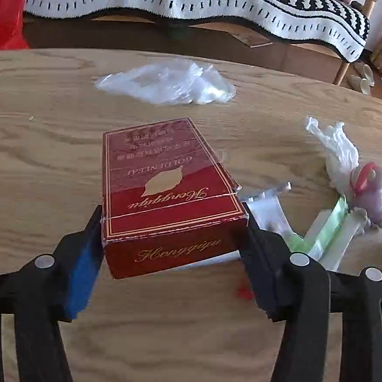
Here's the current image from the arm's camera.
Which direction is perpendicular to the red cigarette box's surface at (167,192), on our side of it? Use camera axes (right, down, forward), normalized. [-0.03, -0.75, -0.66]
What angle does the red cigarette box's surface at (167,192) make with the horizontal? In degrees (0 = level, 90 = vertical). 22 degrees
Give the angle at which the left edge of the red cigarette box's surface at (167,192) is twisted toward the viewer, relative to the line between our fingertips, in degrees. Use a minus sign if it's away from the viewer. -5
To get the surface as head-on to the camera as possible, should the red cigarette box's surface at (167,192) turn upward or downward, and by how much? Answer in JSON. {"turn": "down", "degrees": 48}
